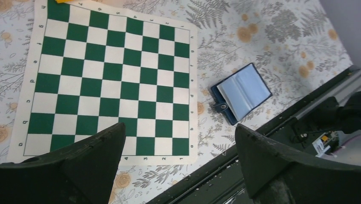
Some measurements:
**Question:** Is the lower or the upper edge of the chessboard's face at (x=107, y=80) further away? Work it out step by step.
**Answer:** Normal (right, down, forward): [0.30, -0.18, -0.94]
Result: Upper.

